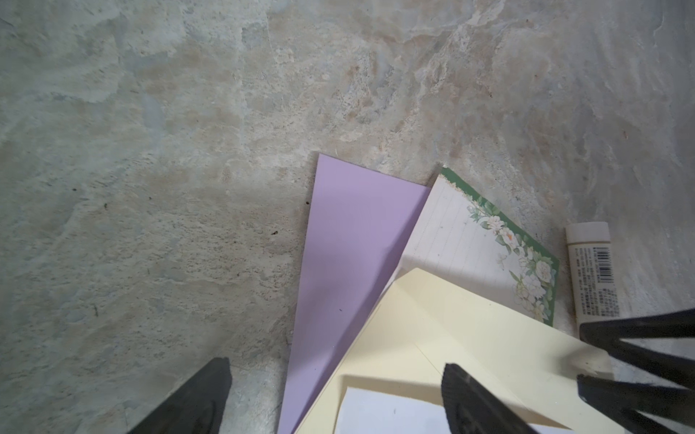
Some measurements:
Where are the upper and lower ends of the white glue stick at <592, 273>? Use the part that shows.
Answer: <585, 222> and <599, 327>
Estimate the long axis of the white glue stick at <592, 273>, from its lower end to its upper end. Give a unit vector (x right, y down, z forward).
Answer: (0.00, -0.98, 0.20)
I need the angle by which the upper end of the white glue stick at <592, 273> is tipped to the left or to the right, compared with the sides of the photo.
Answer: 7° to the left
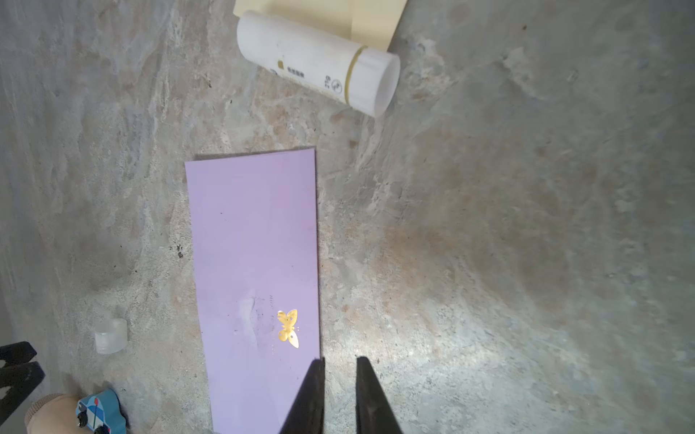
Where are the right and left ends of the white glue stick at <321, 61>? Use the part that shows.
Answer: <394, 91> and <237, 27>
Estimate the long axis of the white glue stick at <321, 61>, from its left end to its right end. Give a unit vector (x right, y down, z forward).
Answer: (0.81, 0.49, -0.31)
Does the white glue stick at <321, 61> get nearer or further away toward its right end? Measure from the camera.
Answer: nearer
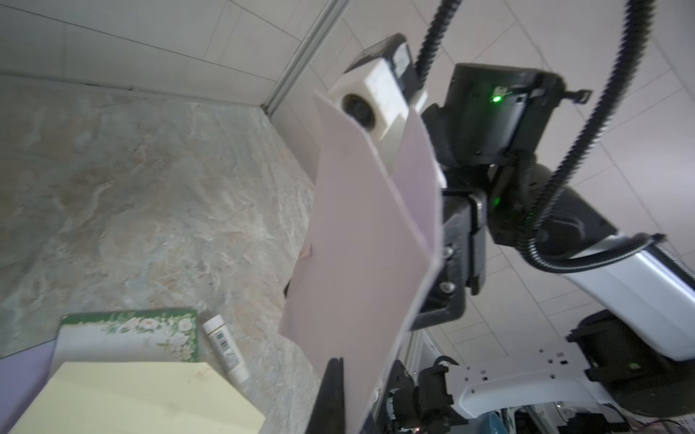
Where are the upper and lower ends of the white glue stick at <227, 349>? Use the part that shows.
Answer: <212, 318> and <242, 382>
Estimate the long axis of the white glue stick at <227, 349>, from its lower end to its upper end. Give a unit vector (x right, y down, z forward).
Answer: (-0.52, -0.84, 0.15)
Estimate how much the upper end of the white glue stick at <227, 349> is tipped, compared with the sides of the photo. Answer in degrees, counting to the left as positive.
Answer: 25
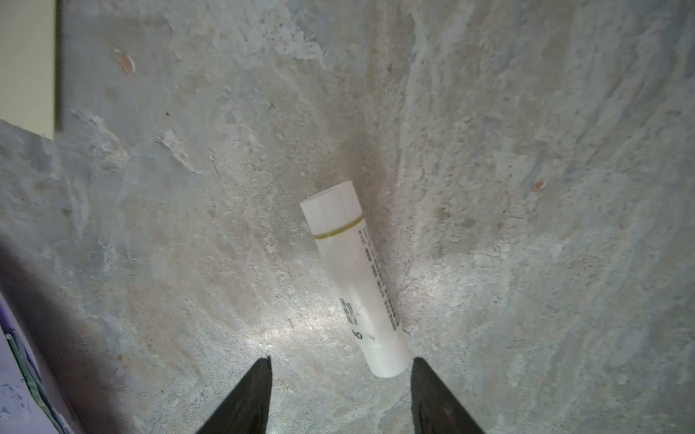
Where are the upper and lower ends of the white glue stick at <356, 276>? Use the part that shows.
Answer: <324, 190> and <392, 376>
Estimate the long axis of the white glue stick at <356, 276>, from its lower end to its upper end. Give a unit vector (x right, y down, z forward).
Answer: (-0.35, -0.92, -0.17)
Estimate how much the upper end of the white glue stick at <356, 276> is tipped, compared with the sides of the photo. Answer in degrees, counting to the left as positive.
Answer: 20
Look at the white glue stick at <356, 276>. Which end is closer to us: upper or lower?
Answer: the upper end
